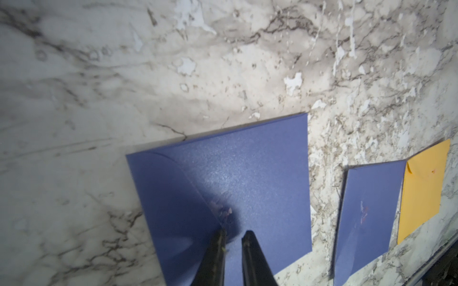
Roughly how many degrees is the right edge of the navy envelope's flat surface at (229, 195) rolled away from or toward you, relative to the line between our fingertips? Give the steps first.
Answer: Normal (right, down, forward): (0.40, 0.12, -0.91)
Line between the fingertips: (1.00, 0.00, -0.01)
Result: Away by 24 degrees.
